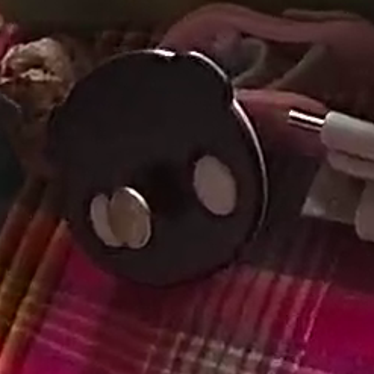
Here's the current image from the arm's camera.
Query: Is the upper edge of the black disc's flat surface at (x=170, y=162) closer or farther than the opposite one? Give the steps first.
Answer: Normal (right, down, forward): [-0.49, 0.26, -0.83]
Result: closer
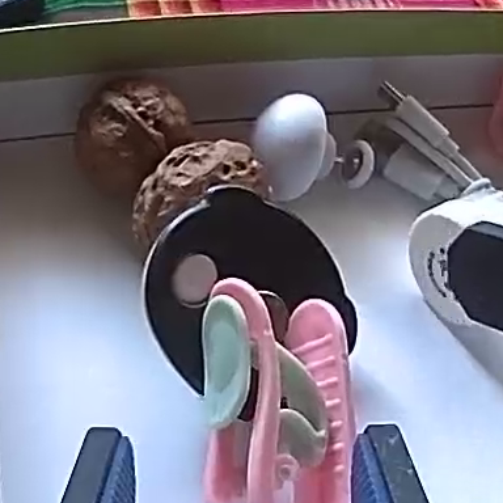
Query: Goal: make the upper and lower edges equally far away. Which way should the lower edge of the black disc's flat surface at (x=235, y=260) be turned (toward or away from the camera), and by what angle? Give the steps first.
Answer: Normal (right, down, forward): [0.38, -0.27, -0.88]
Result: turn it 16 degrees away from the camera
